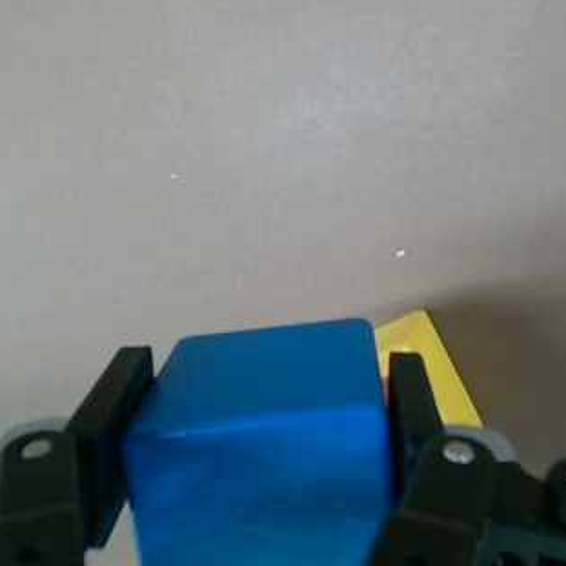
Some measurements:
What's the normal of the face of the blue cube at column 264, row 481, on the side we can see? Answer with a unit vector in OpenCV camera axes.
[0.04, 0.42, -0.91]

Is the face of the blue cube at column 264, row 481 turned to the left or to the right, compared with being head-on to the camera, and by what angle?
2° right

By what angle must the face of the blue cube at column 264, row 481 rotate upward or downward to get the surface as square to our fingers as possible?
Turn it 6° up

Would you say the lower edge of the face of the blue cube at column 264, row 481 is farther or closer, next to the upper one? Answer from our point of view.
Farther

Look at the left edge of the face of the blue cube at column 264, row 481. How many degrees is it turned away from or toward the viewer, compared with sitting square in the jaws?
5° toward

